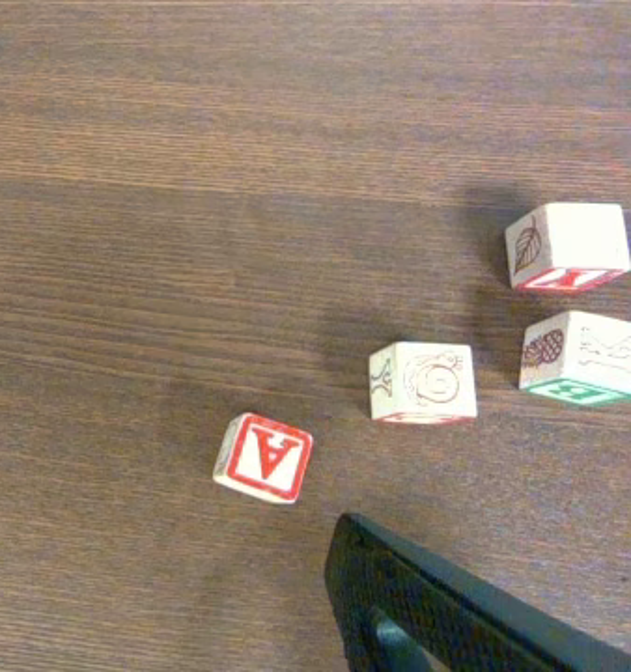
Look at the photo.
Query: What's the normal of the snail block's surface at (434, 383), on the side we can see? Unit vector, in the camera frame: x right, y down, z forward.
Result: (0.27, -0.25, -0.93)
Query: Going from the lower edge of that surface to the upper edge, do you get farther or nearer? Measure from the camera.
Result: farther
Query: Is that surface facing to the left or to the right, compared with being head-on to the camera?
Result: right
